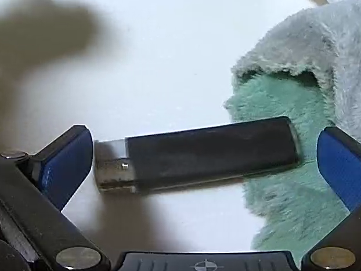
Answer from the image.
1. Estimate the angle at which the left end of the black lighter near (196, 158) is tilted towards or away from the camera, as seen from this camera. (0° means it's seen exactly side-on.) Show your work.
Ends: left (93, 170); right (299, 140)
Axis, right to left (right, down, forward): [-0.99, 0.14, -0.03]
Result: 4° towards the camera
